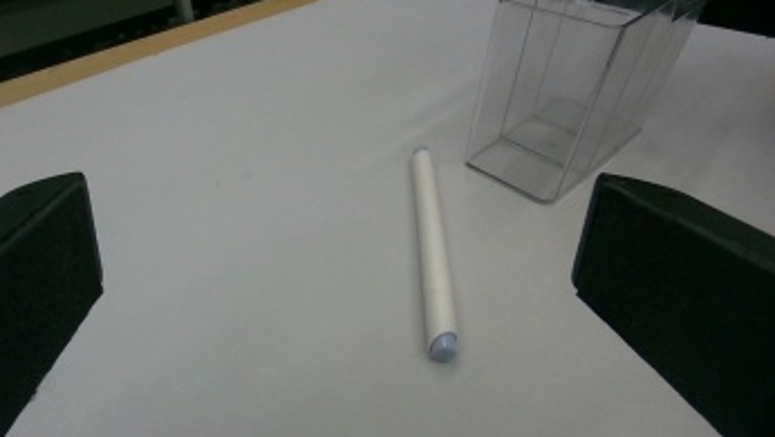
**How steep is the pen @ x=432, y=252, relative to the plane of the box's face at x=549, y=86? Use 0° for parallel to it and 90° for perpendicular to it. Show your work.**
Ends: upper x=421, y=148; lower x=444, y=362
Axis, lower to upper (right, down, forward): (-0.01, -0.66, 0.76)
Other normal: (-0.62, 0.52, -0.59)
Result: 51°.

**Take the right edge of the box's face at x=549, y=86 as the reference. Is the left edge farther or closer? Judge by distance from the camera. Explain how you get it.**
Normal (right, down, forward): (-0.62, 0.52, -0.59)
Result: Farther.

